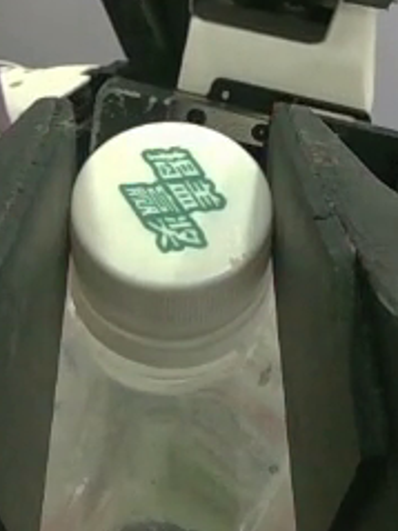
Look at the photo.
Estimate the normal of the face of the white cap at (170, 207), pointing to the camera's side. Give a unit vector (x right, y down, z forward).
[0.05, -0.49, -0.87]

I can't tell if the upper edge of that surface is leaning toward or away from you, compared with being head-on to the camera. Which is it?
Away from me.

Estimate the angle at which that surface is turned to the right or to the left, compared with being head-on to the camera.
2 degrees to the right.

